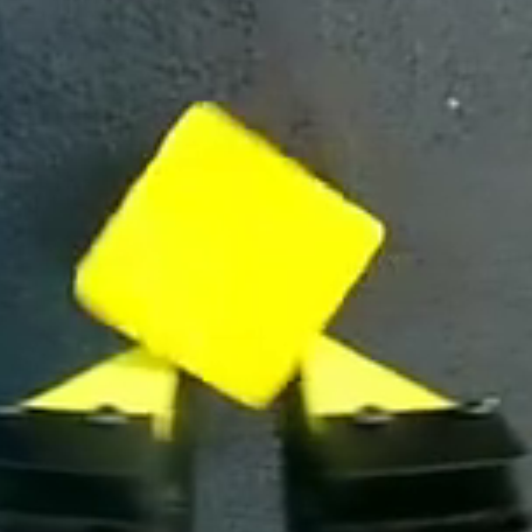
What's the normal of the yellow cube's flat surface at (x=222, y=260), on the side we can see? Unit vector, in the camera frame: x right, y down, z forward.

(0.06, 0.24, -0.97)

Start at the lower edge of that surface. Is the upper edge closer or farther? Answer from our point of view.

closer

